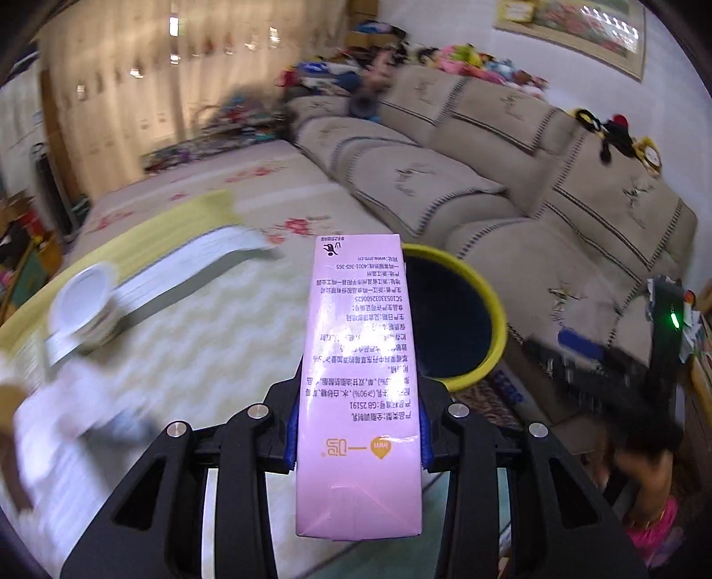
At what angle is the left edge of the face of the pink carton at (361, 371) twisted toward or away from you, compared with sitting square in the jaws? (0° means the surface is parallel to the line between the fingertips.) 3 degrees away from me
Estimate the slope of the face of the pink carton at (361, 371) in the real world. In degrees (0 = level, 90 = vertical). 10 degrees
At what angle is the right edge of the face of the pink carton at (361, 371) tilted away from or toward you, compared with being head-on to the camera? 0 degrees
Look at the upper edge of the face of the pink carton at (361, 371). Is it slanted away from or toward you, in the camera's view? Away from me
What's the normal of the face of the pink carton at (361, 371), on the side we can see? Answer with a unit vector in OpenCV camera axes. (-0.03, -0.57, -0.82)
